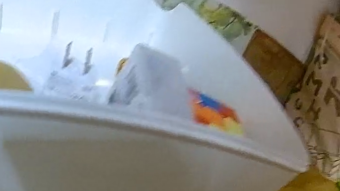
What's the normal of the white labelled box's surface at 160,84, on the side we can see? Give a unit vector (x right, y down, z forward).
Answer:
[0.41, -0.65, -0.64]
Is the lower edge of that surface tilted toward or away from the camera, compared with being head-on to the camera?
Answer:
toward
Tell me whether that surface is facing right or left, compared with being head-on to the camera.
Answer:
right
